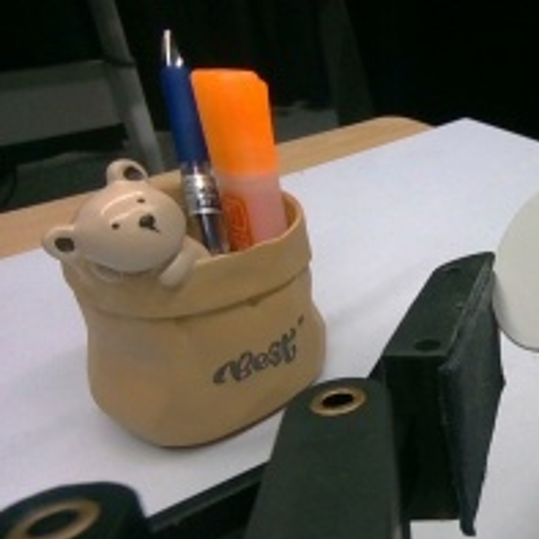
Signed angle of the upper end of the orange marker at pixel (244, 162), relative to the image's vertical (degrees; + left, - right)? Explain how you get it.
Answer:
Ends: upper (228, 69); lower (259, 248)
Result: 10
